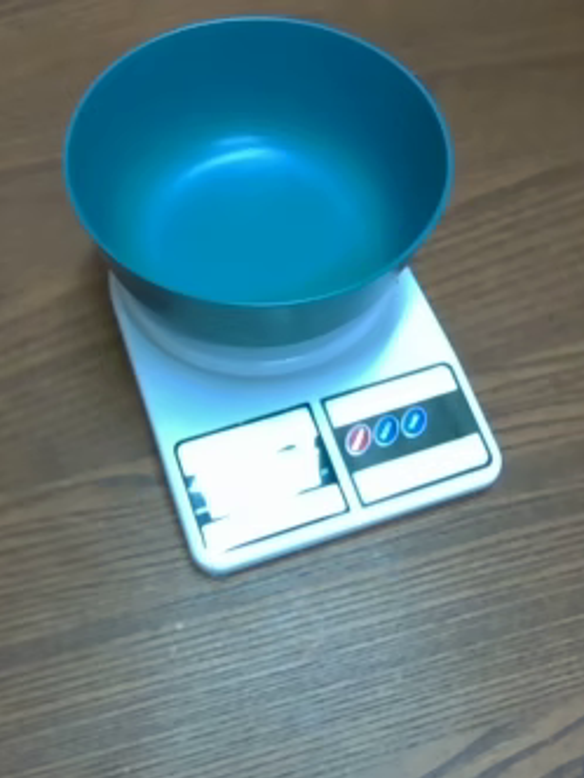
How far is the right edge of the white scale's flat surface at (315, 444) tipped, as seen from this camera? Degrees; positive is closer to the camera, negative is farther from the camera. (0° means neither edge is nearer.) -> -8
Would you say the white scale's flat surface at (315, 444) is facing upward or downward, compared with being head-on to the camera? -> Upward.
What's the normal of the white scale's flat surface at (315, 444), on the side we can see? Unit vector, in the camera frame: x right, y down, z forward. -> [0.09, -0.39, -0.92]
